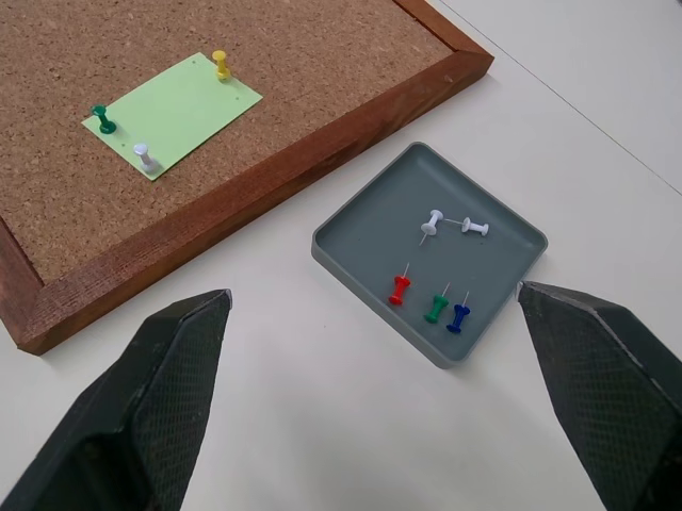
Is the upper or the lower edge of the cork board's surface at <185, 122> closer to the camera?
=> lower
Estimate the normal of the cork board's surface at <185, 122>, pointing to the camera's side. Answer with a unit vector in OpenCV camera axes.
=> [0.15, -0.43, -0.89]
